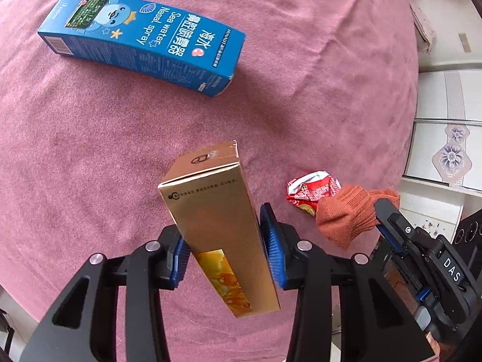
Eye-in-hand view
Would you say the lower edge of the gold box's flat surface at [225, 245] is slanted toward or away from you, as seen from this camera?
away

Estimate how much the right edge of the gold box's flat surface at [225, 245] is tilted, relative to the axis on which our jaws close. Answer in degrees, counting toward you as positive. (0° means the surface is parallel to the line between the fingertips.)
1

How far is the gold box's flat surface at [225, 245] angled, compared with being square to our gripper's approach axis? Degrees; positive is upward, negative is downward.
-2

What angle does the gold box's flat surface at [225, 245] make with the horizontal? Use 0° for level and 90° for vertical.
22°

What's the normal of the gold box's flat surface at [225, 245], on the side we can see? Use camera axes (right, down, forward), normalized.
(0.05, 0.39, -0.92)

